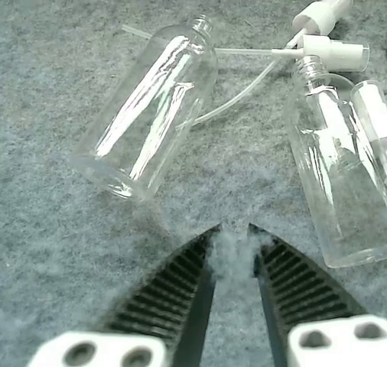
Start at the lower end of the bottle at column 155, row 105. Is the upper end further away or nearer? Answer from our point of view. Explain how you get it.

Ends: upper column 205, row 17; lower column 107, row 189
Axis, lower to upper (right, down, forward): [0.40, -0.86, 0.31]
Result: Further away

